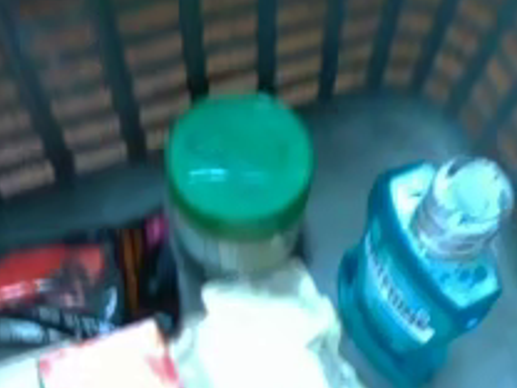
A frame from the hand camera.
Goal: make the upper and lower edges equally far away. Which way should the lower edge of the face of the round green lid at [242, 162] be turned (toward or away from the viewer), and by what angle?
Turn it away from the viewer by 25 degrees.
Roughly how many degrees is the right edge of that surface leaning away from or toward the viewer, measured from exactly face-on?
Toward the viewer by 1 degree.
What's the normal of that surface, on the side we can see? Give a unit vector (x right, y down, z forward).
(0.00, -0.38, -0.92)
